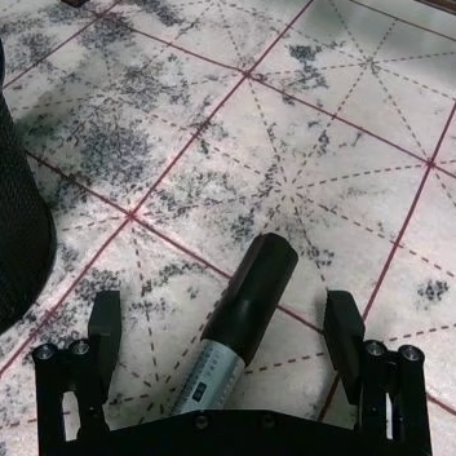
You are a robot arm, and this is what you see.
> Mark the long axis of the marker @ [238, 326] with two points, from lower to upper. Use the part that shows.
[190, 425] and [281, 237]
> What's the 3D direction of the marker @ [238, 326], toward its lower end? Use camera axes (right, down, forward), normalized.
(-0.44, 0.79, -0.42)
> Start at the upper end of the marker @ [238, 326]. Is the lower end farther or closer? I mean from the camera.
closer
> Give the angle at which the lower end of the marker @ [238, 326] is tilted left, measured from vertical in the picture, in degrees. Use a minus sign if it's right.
26
